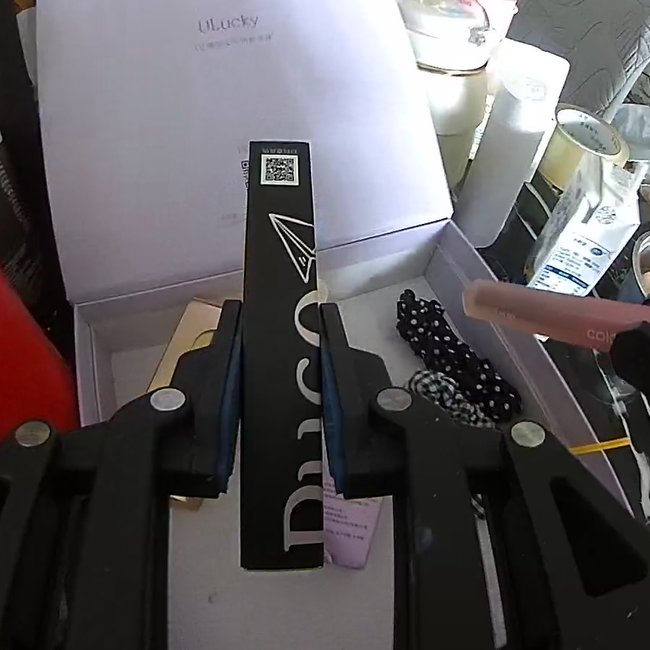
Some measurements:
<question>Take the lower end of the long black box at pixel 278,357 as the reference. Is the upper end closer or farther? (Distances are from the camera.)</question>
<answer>farther</answer>
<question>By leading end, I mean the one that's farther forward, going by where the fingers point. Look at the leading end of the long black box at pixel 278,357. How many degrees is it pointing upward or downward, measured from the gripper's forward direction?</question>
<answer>up by 43°</answer>
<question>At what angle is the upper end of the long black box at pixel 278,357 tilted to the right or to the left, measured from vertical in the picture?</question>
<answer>left by 1°</answer>
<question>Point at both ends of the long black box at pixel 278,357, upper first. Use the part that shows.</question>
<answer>274,141 and 283,569</answer>
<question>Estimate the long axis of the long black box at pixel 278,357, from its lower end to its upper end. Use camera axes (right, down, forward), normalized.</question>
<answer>(-0.06, -0.96, 0.27)</answer>
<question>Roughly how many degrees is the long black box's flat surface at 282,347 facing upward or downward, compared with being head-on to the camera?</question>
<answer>up by 13°</answer>
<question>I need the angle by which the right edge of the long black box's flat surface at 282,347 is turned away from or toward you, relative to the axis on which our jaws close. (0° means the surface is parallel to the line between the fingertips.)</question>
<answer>away by 2°</answer>
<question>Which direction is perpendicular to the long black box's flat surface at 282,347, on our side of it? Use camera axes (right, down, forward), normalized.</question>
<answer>(0.16, -0.27, -0.95)</answer>
